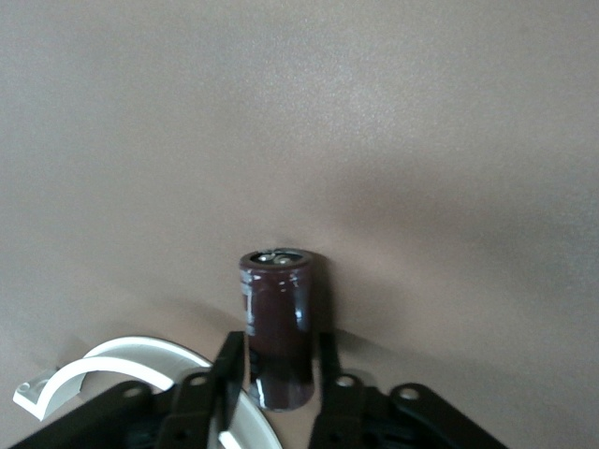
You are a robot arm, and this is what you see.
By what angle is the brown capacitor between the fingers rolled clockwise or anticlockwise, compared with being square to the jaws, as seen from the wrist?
2° anticlockwise.

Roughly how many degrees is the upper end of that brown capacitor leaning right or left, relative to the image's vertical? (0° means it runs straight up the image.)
4° left.

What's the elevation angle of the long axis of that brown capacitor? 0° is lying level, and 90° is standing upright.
2°.

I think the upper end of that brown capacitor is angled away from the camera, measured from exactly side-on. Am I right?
No.

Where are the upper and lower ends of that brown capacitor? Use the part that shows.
x=273, y=249 and x=284, y=410

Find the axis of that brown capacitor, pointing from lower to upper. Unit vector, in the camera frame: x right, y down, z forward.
x=-0.06, y=-0.99, z=-0.15

